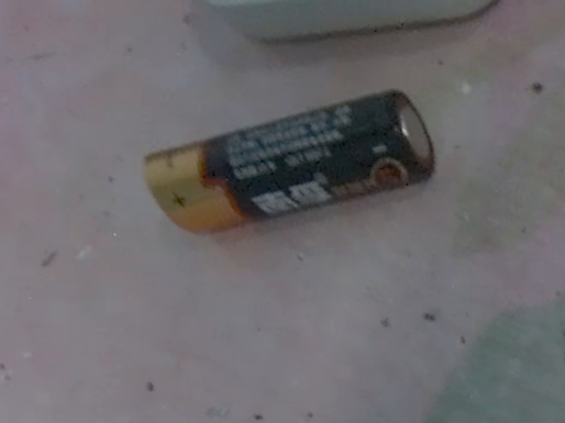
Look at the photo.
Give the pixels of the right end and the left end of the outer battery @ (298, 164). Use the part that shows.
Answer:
(426, 129) and (158, 203)
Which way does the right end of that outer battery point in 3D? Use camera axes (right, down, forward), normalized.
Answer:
[0.79, -0.32, -0.53]
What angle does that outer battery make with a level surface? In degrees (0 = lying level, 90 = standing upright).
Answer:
1°
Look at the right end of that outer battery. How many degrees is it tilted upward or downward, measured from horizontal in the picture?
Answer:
15° up
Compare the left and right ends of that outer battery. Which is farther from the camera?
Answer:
left
